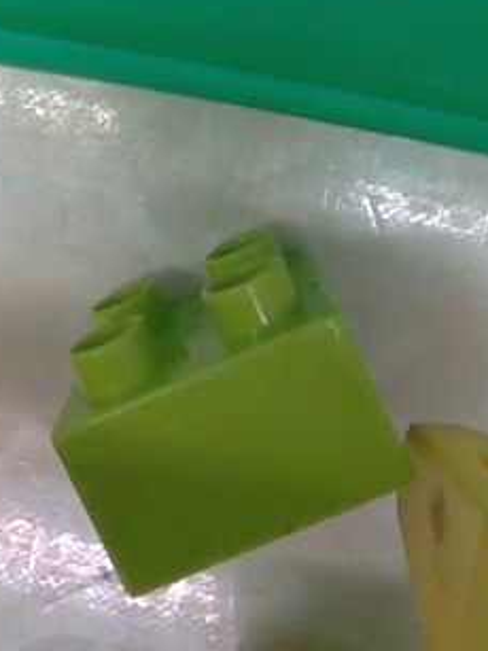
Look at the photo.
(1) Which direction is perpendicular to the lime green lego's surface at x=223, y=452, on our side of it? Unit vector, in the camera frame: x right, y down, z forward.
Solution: x=0.03, y=0.29, z=-0.96
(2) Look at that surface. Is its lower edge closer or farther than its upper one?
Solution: Farther
